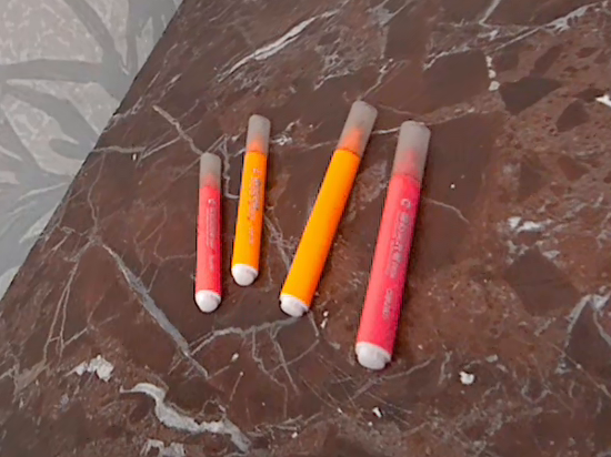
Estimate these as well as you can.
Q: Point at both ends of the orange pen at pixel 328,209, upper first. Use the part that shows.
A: 366,103 and 289,316
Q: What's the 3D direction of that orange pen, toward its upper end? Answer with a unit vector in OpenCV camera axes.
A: [0.34, -0.82, 0.46]
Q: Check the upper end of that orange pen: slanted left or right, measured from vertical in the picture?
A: right
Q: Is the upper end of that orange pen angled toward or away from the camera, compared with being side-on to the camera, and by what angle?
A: away by 30 degrees
